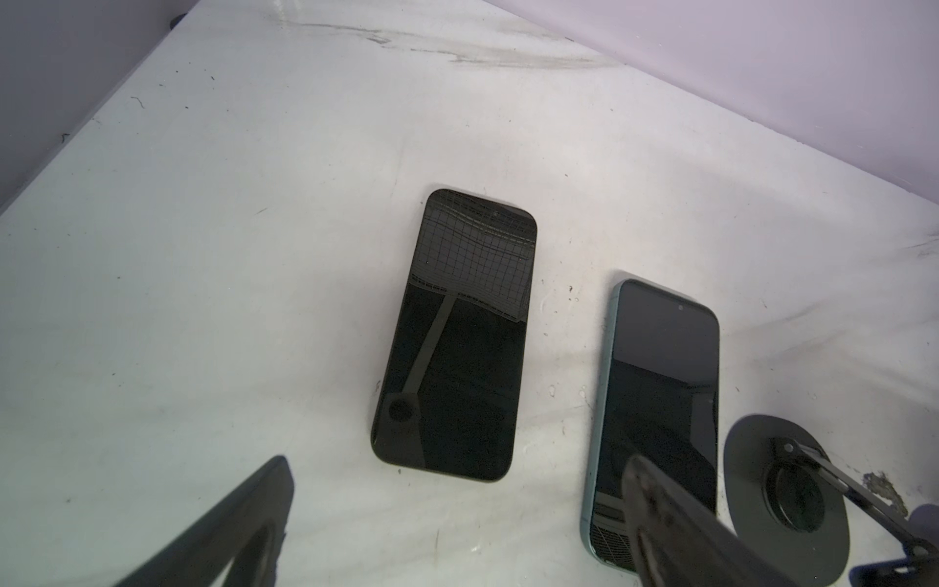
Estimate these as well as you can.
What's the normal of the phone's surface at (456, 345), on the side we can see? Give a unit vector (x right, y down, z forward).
[0.23, -0.30, -0.93]
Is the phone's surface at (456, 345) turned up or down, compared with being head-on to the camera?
Up.
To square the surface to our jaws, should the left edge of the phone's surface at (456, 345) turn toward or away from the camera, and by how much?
Turn it 11° away from the camera.
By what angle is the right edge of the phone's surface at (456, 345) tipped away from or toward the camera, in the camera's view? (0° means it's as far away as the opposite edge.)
11° away from the camera.
